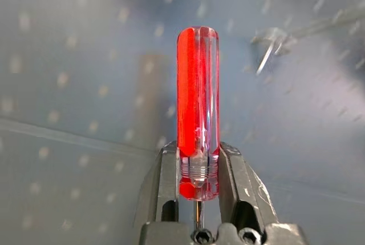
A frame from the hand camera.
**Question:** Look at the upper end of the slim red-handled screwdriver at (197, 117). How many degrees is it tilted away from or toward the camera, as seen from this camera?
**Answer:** 5 deg away from the camera

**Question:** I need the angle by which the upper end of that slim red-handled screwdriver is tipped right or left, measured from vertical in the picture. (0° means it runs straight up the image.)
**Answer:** 0 deg

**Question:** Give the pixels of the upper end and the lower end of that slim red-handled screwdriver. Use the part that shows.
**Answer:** (197, 27) and (198, 201)

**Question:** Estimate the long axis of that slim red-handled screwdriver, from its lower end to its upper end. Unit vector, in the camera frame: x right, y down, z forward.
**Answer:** (-0.01, -1.00, 0.06)

